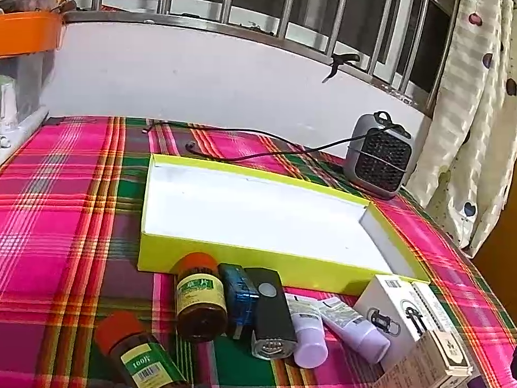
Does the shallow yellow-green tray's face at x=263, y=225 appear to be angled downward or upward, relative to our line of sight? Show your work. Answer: Normal (right, down, forward): [0.29, -0.86, -0.43]
Result: Up.
